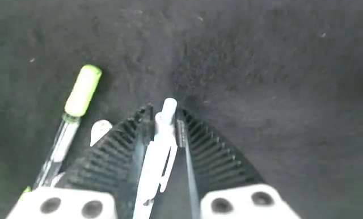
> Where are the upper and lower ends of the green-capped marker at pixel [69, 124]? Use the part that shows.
[93, 65] and [42, 191]
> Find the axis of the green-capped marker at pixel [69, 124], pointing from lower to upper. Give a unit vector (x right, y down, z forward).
x=0.46, y=-0.77, z=-0.45
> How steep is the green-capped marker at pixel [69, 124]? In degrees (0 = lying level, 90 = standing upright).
3 degrees
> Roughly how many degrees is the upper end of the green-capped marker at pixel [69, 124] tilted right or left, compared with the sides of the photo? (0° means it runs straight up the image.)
22 degrees right
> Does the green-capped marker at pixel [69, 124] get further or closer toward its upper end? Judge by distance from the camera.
closer
